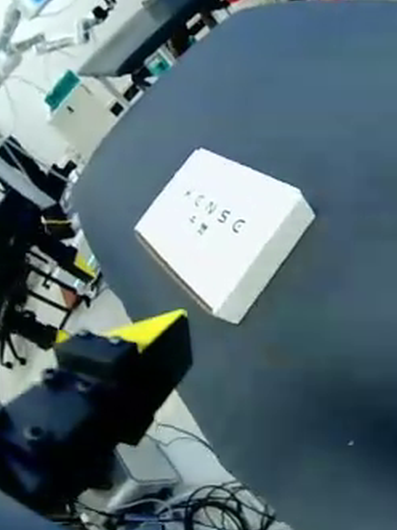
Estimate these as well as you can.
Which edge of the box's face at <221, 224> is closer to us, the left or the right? right
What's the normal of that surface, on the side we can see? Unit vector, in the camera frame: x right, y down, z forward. [-0.62, -0.39, -0.68]
